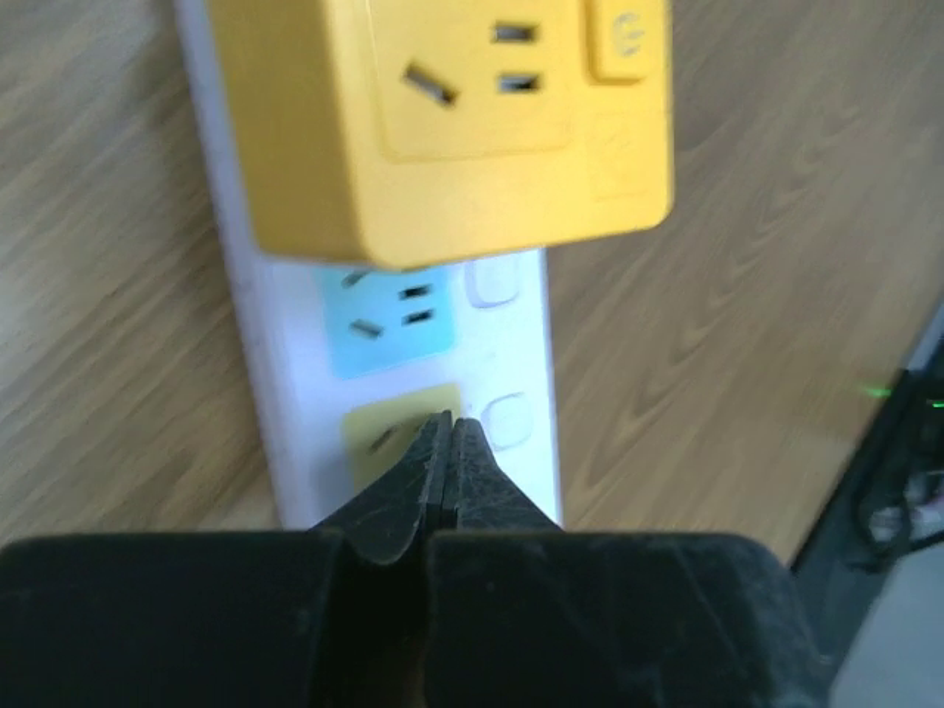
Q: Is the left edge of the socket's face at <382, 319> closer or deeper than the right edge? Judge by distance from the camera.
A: closer
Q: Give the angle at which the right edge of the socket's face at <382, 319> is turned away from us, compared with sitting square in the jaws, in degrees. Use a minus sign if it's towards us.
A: 33
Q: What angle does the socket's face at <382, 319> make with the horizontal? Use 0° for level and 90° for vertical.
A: 2°
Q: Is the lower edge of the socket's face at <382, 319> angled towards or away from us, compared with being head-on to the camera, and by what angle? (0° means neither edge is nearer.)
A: 9° away
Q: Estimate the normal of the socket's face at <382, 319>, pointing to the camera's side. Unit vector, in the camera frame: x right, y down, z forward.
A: [0.54, 0.19, -0.82]
